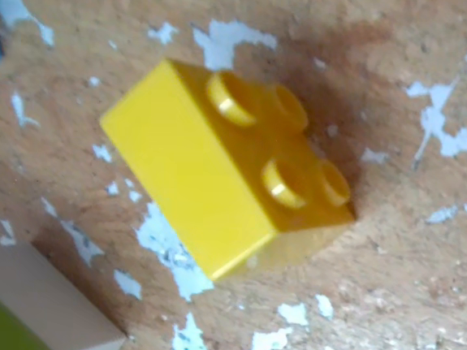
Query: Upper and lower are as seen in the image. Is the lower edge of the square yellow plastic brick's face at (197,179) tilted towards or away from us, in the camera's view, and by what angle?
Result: 3 degrees away
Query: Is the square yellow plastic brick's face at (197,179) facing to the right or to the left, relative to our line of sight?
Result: left
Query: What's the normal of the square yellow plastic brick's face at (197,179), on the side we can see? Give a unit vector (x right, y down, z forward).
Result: x=-0.57, y=0.02, z=-0.82
